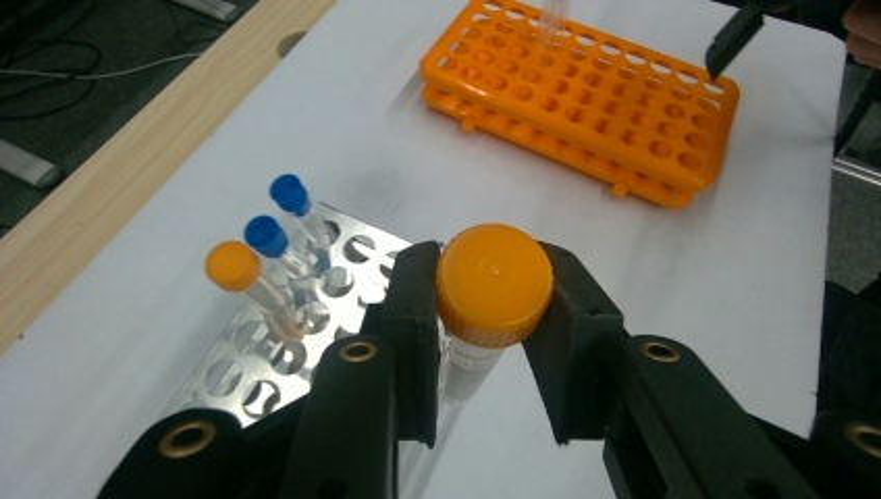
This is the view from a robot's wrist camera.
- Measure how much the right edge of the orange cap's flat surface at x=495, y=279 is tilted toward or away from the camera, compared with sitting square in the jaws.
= Toward the camera by 1 degree.
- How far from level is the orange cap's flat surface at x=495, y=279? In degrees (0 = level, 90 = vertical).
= 3 degrees.
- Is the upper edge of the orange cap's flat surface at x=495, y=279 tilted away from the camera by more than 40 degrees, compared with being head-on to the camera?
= No.
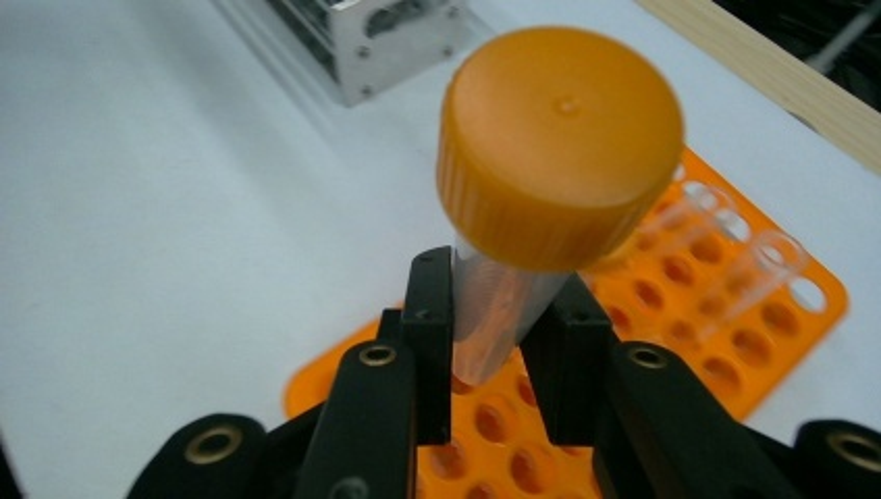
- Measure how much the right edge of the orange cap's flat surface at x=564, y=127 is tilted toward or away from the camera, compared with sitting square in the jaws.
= 0 degrees.
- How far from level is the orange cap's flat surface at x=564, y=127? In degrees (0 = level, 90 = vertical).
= 6 degrees.
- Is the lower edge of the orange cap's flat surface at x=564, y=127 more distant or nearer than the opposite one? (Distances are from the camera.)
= Nearer.
